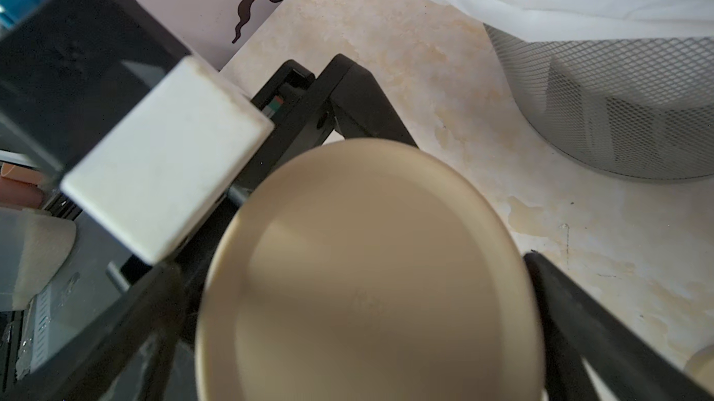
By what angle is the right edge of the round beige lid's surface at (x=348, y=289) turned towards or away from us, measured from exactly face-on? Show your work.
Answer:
Normal (right, down, forward): [-0.07, -0.07, -1.00]
Result: 5 degrees towards us
